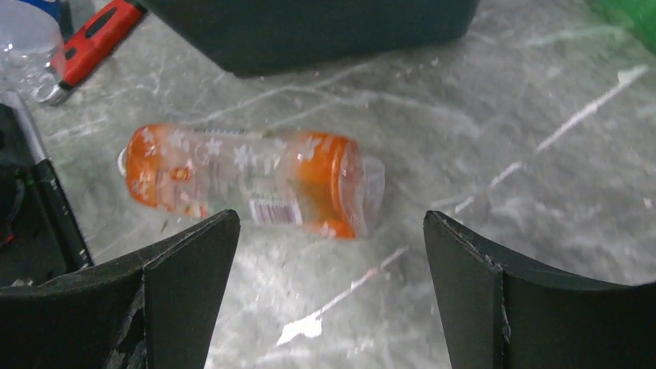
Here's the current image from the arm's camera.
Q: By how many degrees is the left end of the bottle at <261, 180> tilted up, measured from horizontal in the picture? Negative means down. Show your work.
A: Ends: left <119, 161>; right <383, 195>
Result: 7
